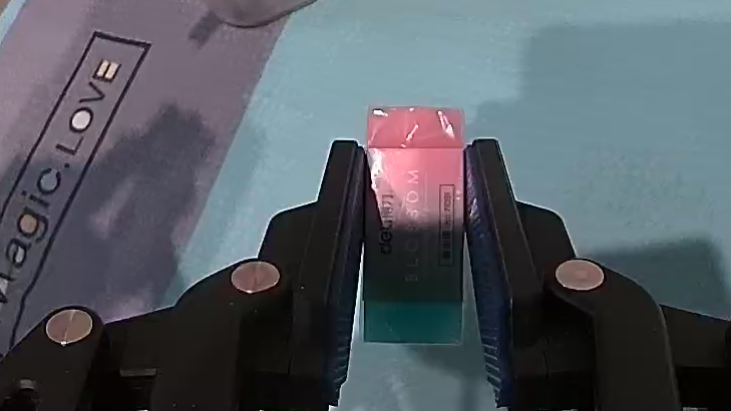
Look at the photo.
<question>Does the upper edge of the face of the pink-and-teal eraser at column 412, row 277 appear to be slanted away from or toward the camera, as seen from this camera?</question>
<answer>Toward.</answer>
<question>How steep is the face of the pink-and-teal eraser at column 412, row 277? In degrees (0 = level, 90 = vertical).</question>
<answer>30°.</answer>
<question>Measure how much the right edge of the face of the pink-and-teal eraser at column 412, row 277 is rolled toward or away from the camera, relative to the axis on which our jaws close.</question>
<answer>1° away.</answer>
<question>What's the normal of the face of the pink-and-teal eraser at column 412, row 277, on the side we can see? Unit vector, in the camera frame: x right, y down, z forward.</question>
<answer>(-0.06, 0.22, -0.97)</answer>
